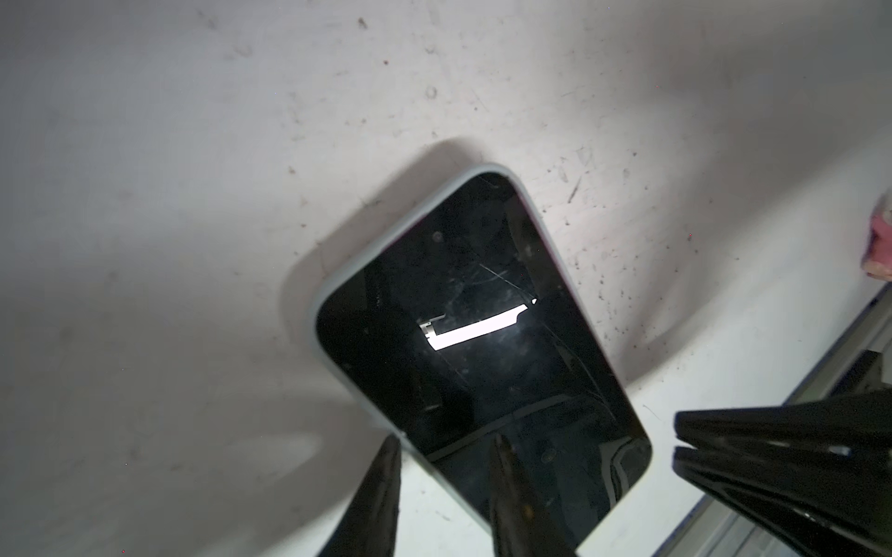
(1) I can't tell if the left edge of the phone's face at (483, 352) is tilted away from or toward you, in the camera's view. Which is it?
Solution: Toward
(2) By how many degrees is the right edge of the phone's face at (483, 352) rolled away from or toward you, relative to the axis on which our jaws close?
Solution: 18° away
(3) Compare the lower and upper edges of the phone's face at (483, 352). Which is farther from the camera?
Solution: Lower
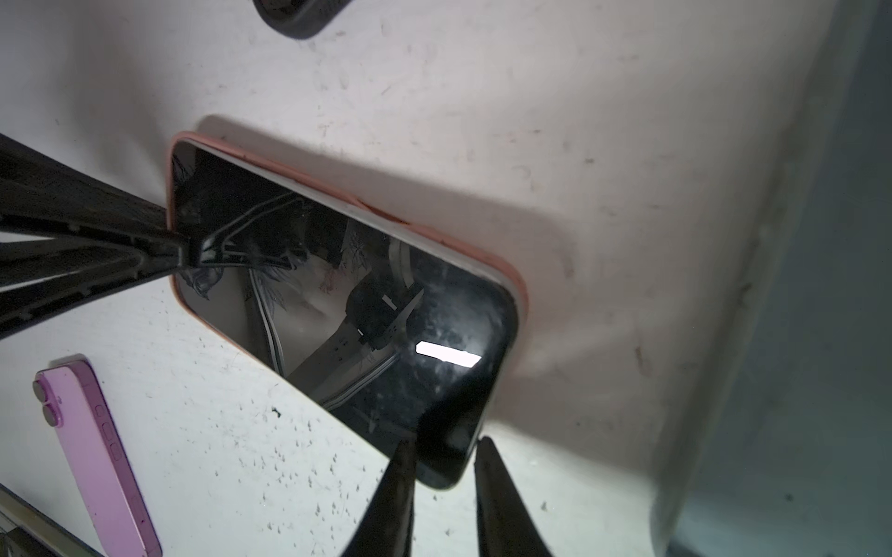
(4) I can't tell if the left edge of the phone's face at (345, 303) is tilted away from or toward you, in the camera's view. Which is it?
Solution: Away
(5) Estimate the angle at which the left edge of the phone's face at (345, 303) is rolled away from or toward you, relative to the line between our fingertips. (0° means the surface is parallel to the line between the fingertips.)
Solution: 24° away
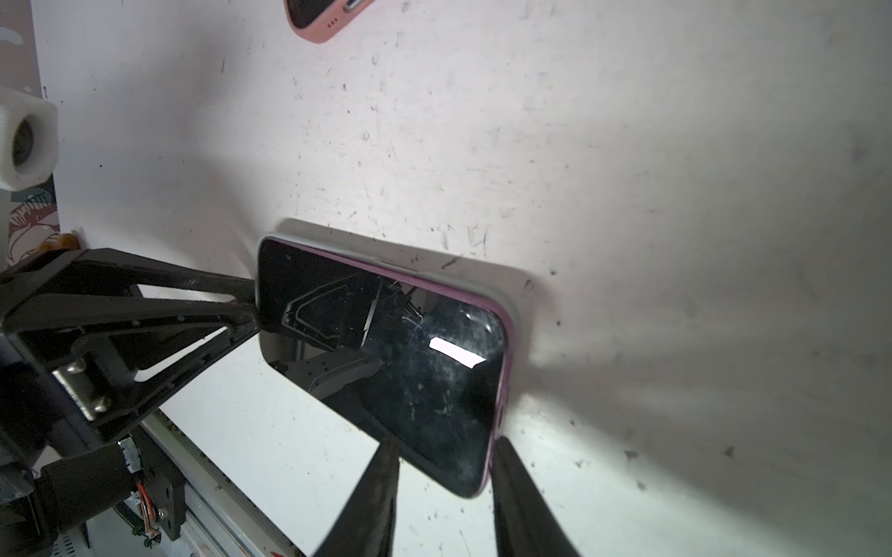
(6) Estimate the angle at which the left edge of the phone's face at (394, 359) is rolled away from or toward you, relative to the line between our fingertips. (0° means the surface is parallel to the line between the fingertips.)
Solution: 30° away
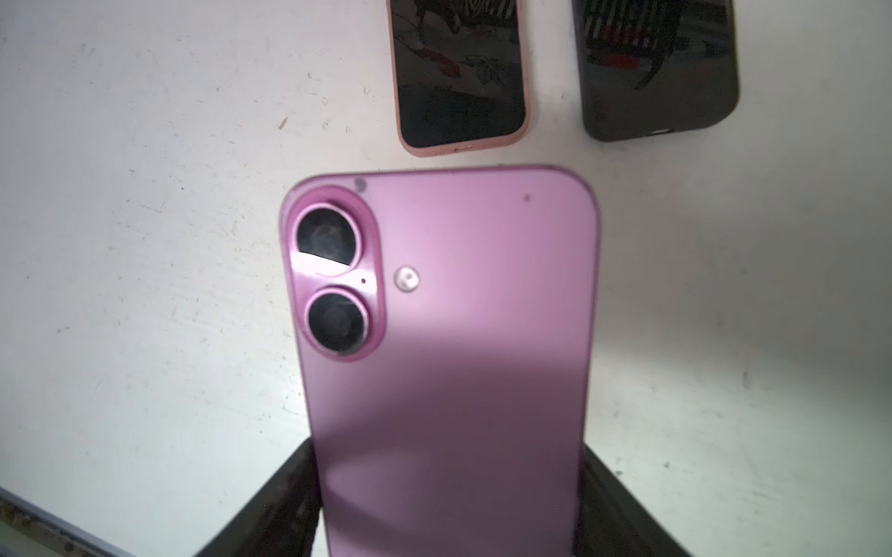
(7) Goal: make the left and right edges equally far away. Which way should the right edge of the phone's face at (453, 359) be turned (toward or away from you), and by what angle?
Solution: Turn it 3° away from me
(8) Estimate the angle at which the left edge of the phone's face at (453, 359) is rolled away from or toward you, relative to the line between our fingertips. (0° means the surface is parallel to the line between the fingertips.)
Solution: 5° away
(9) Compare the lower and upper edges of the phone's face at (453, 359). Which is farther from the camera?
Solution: Lower
